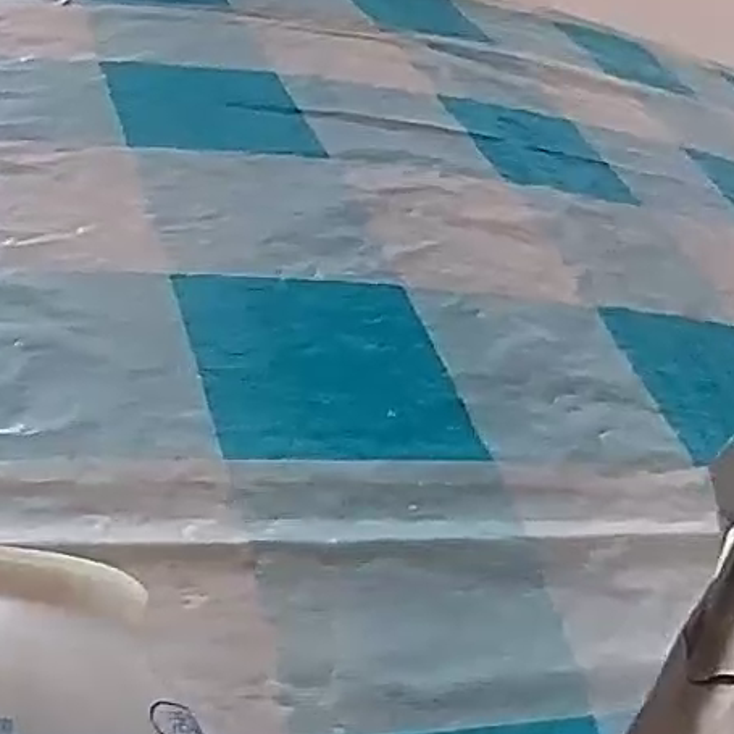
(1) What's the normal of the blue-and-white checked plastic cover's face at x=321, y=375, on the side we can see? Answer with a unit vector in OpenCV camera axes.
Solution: [0.30, -0.74, -0.60]
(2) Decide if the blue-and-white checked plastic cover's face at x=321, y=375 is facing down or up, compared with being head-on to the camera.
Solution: up
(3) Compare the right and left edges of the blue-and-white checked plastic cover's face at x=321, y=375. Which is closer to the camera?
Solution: left
